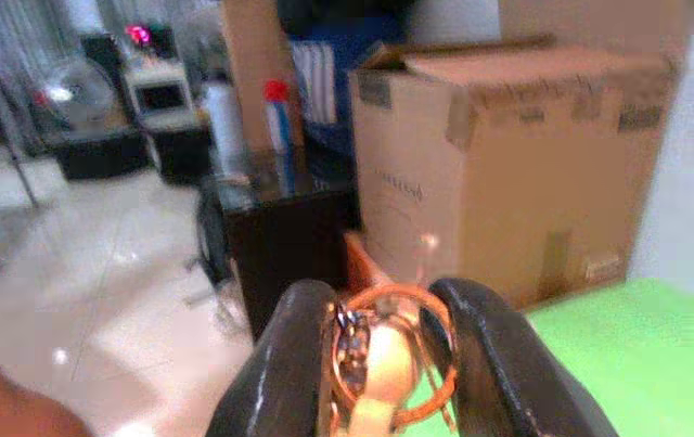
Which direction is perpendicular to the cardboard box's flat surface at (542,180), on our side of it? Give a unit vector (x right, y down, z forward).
x=0.35, y=0.35, z=-0.87
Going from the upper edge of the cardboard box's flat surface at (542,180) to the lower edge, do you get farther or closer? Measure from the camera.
Farther.
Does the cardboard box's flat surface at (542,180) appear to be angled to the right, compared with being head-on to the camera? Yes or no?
Yes.
